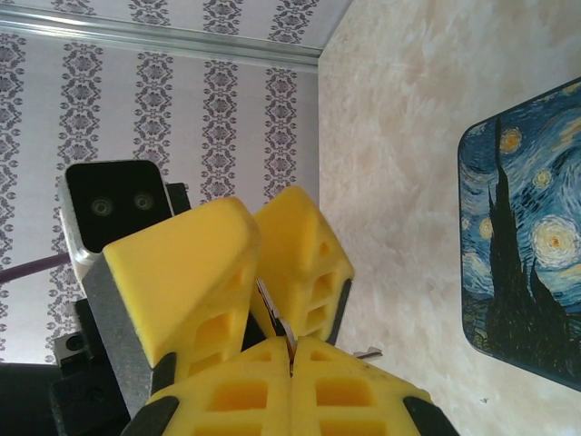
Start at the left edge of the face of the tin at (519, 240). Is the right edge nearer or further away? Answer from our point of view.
Nearer.
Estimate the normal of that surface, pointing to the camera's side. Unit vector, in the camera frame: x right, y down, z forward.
(-0.97, -0.02, -0.23)
